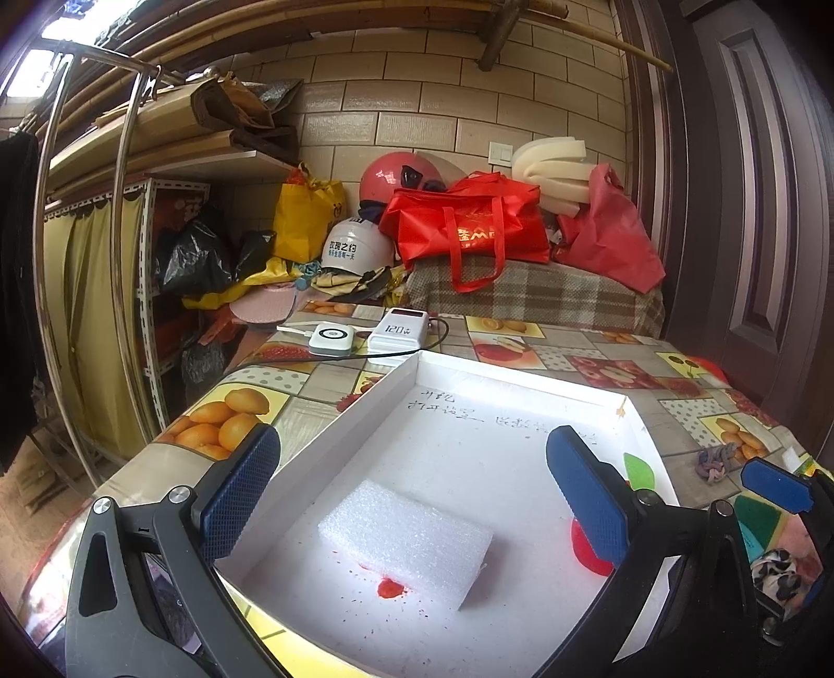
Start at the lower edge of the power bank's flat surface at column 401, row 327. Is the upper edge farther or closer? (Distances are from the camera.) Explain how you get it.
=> Normal (right, down, forward): [0.08, -0.93, -0.35]
Result: Farther.
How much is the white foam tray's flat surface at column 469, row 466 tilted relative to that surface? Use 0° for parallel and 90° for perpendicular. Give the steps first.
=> Normal (right, down, forward): [0.10, -0.94, -0.34]
Other normal: [0.08, -0.93, -0.35]
Result: 1 degree.
